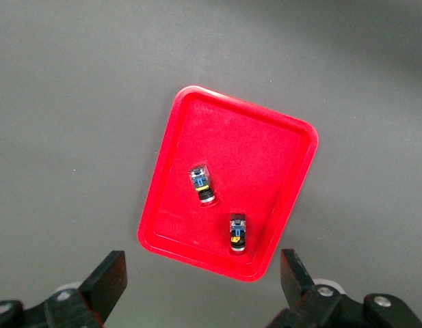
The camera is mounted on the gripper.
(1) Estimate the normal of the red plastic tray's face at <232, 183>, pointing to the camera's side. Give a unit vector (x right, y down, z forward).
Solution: [-0.08, 0.19, -0.98]
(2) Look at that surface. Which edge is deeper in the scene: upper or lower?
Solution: The lower edge
